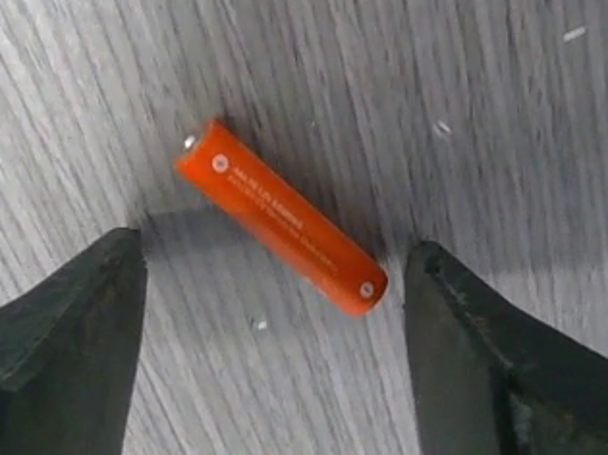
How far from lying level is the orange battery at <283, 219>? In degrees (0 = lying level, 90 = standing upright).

0 degrees

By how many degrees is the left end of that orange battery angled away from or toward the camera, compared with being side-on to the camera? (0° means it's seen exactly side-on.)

22 degrees toward the camera

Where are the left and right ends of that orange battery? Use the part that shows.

<189, 138> and <378, 301>

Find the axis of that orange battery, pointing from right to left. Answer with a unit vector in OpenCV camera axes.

(-0.70, -0.60, -0.40)

